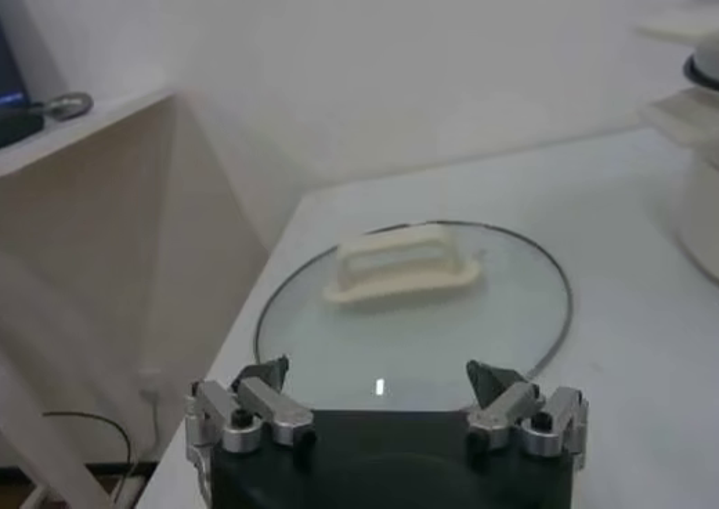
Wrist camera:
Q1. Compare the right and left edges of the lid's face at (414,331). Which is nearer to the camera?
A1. Right

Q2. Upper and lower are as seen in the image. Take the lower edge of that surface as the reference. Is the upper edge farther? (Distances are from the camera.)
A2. Yes

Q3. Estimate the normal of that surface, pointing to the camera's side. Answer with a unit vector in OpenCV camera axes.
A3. x=-0.24, y=-0.83, z=-0.50

